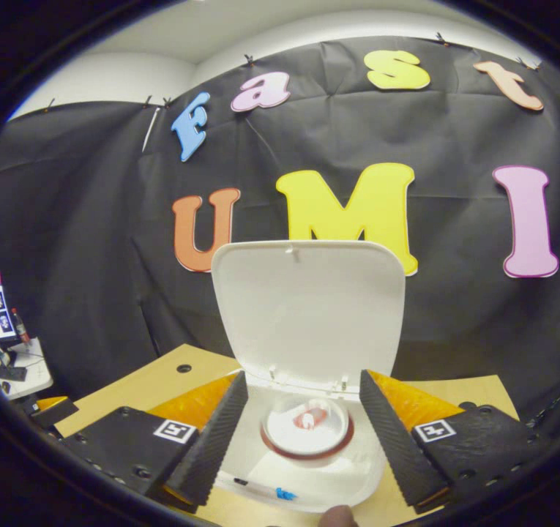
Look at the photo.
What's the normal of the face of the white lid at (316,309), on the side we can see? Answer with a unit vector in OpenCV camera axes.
[-0.41, 0.26, -0.87]
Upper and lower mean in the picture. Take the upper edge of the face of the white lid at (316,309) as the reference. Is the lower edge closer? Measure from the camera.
No.
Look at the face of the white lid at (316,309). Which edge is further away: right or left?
The left edge.
